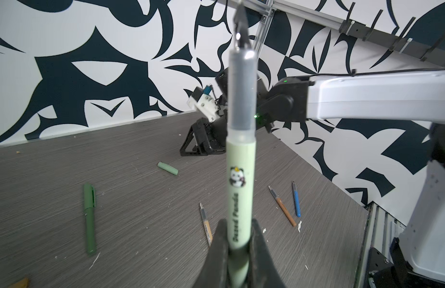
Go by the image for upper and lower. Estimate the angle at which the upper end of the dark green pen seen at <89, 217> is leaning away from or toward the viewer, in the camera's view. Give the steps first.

Ends: upper <89, 182>; lower <90, 255>
Axis, lower to upper (right, down, forward): (-0.47, -0.68, 0.56)
Result: away by 31°

